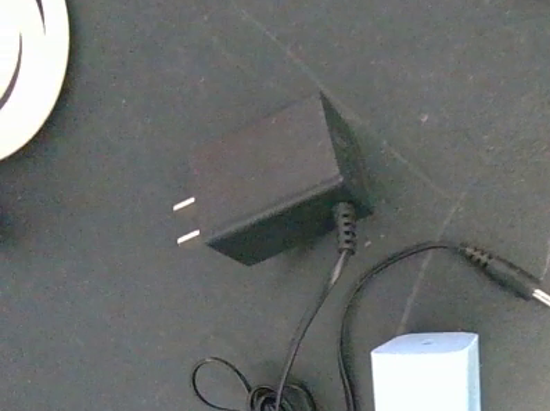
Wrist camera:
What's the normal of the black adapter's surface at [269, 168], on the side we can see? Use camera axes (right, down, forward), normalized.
(-0.52, -0.32, -0.79)

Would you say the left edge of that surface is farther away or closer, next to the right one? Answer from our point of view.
farther away

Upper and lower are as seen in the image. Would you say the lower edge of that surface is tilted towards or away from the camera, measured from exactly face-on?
towards

